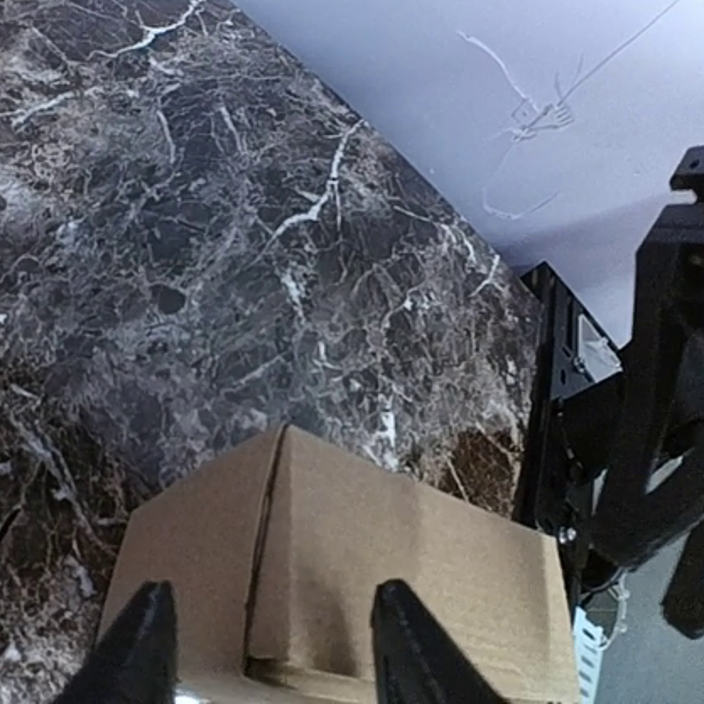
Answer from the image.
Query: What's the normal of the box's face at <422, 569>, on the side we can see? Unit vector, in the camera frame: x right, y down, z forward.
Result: [0.61, -0.55, -0.58]
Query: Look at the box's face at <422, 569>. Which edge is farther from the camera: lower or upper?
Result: The upper edge
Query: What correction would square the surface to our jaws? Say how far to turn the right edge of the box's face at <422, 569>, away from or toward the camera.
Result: Turn it 33° toward the camera
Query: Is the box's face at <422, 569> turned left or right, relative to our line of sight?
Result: Right
